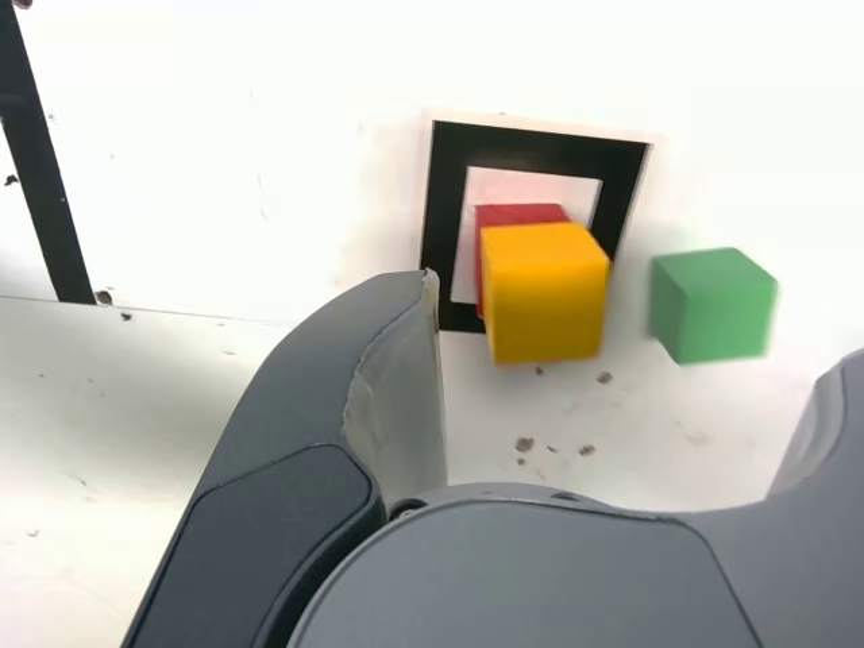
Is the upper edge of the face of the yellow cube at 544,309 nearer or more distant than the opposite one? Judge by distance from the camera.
nearer
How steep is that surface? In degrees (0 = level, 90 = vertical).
0°
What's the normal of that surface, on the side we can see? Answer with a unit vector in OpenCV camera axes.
x=0.00, y=0.51, z=-0.86
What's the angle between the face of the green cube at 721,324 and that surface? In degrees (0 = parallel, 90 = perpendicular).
4°
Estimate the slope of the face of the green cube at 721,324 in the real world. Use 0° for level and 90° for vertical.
4°
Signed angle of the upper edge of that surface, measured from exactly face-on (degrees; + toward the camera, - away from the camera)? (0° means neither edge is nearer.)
30
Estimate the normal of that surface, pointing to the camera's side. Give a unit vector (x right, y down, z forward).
x=-0.05, y=0.46, z=-0.88
